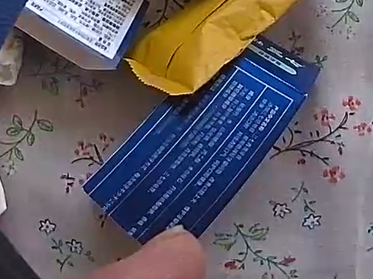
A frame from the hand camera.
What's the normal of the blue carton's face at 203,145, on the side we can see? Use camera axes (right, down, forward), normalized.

[-0.04, -0.15, -0.99]

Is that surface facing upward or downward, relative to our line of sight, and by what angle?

up by 8°

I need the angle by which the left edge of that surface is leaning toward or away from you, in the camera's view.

0°

